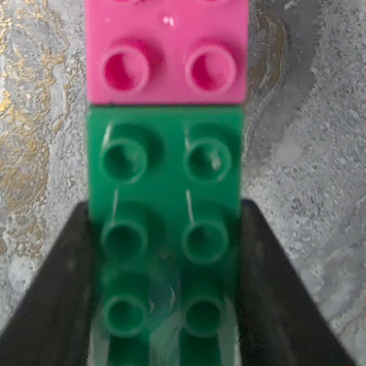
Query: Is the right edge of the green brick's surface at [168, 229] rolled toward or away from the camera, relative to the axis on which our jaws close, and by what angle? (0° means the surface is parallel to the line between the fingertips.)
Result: 2° away from the camera
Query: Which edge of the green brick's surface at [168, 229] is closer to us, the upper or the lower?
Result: the upper edge
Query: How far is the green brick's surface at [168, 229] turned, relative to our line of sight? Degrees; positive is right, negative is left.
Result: 2
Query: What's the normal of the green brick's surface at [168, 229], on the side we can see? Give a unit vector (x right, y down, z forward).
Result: (0.06, 0.44, -0.90)
